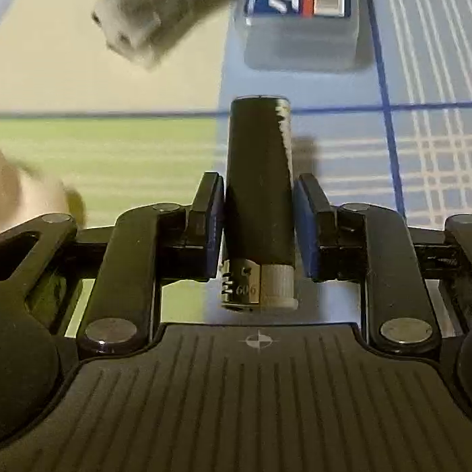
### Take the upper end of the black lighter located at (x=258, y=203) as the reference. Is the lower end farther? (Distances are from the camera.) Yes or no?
no

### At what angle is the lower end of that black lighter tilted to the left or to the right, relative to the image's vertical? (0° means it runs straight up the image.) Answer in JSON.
{"direction": "right", "degrees": 2}

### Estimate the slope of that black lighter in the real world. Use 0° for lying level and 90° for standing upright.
3°

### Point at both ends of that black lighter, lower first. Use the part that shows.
(x=261, y=309) and (x=255, y=96)

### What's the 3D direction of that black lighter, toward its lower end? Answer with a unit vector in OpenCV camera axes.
x=0.00, y=0.90, z=-0.44

